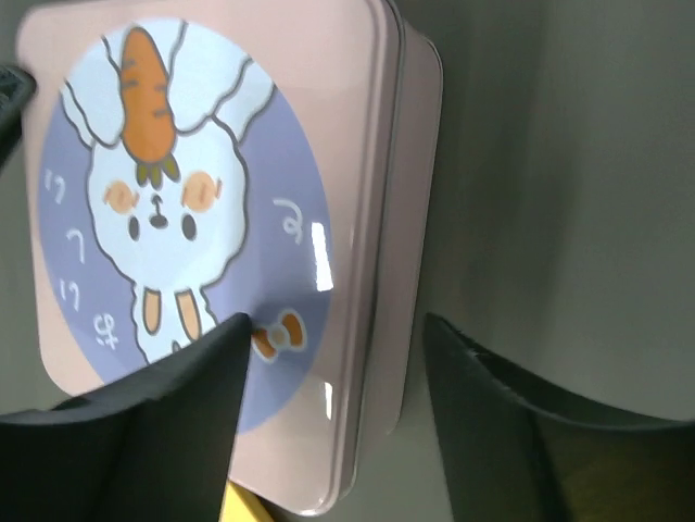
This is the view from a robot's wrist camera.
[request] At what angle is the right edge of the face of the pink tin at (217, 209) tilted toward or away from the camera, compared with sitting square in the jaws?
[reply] 28° toward.
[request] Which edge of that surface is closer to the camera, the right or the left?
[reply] Right.
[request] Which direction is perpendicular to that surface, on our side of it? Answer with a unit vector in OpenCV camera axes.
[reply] (-0.45, 0.15, -0.88)
